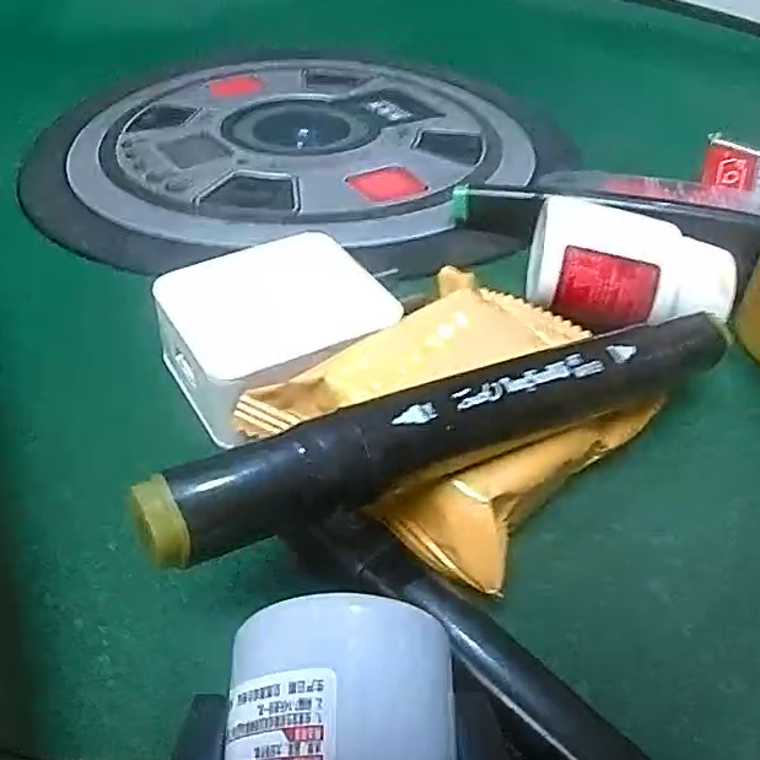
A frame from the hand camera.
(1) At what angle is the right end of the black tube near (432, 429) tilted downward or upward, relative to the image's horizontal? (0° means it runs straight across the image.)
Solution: 19 degrees up
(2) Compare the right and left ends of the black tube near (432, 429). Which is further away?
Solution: Right
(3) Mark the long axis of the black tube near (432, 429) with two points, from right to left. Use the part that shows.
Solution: (723, 330) and (141, 536)
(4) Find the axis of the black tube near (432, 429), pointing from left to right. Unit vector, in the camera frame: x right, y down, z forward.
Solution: x=0.84, y=-0.26, z=0.48
